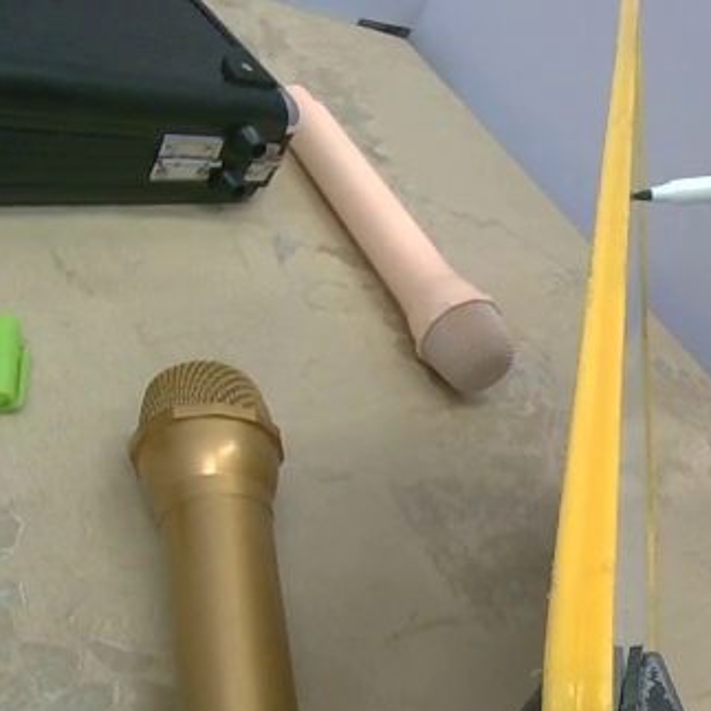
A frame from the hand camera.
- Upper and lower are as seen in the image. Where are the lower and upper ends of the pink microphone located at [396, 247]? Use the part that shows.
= [492, 383] and [284, 88]
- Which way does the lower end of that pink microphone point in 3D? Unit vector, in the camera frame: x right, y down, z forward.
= [0.40, 0.67, -0.62]
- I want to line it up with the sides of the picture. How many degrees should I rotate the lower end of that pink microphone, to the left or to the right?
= turn it to the left by 35 deg
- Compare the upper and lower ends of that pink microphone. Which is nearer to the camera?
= the lower end
